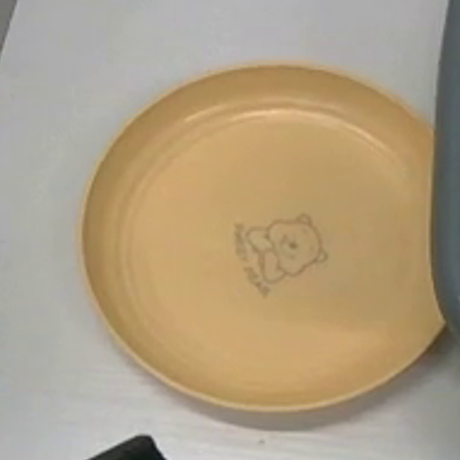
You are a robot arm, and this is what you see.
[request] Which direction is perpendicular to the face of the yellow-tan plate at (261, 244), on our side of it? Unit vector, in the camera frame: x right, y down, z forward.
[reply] (-0.09, -0.44, -0.89)
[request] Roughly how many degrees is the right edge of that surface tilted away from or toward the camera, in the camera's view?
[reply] toward by 4°
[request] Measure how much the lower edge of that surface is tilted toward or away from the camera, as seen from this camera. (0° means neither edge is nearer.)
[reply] toward by 25°
